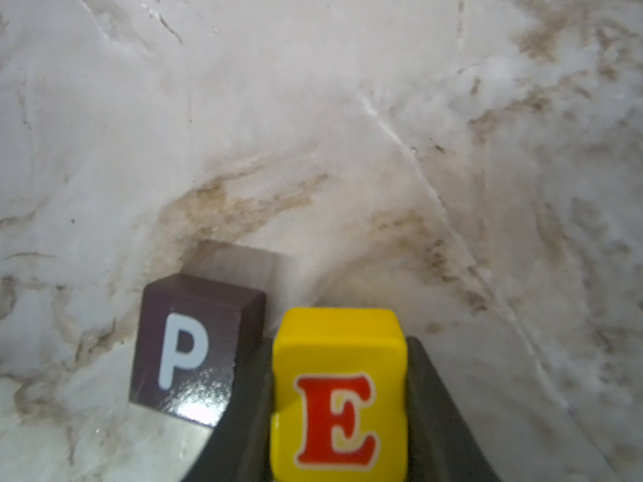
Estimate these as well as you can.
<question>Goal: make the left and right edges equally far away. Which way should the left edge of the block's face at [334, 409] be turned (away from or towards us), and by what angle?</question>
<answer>turn it 1° towards us</answer>
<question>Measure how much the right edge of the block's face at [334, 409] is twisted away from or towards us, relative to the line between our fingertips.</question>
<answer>0°</answer>
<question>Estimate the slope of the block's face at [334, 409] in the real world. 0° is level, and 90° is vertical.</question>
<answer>13°</answer>
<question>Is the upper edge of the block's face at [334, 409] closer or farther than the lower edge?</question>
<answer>closer</answer>
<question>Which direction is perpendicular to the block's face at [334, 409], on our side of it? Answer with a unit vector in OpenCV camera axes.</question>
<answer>x=-0.05, y=0.14, z=-0.99</answer>
